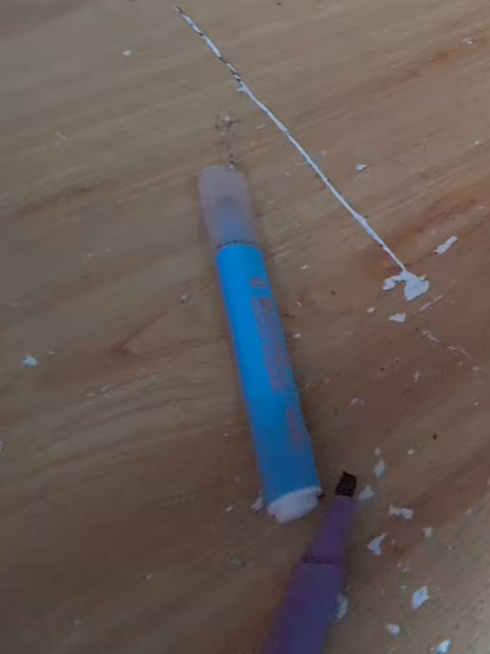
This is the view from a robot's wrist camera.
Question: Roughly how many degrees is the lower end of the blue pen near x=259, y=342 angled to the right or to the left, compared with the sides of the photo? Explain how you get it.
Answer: Ends: lower x=299, y=517; upper x=218, y=166
Result: Right by 13°

